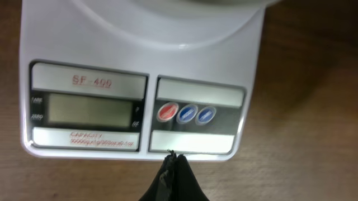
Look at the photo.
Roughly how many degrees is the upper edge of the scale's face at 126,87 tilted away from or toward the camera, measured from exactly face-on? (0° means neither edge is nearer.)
8° toward
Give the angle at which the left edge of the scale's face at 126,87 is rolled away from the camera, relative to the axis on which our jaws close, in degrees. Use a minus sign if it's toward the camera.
-13
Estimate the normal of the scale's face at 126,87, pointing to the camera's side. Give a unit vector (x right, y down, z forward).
[0.22, 0.21, -0.95]
